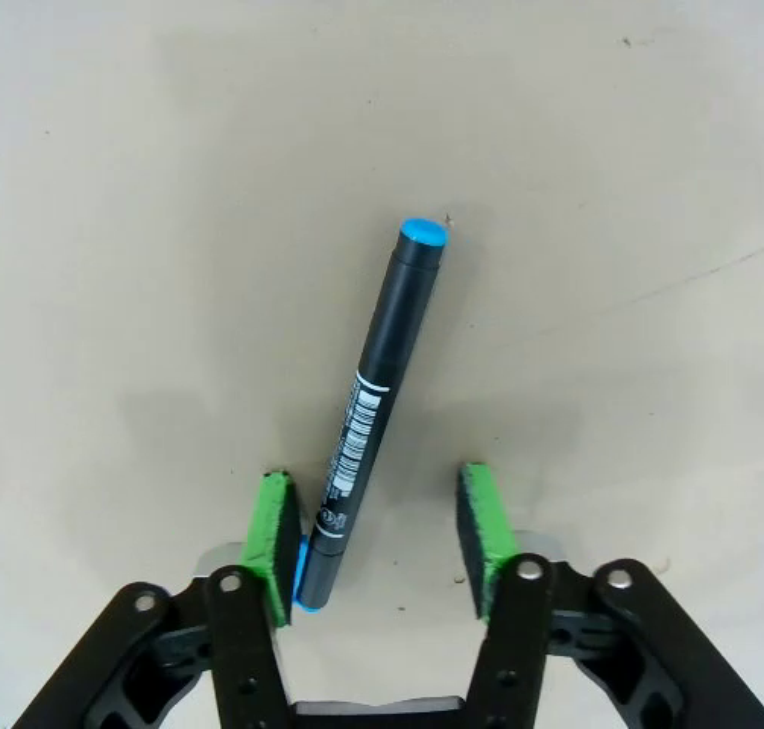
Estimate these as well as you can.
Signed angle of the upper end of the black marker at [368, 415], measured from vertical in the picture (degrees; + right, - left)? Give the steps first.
Ends: upper [426, 220]; lower [308, 610]
Result: 17
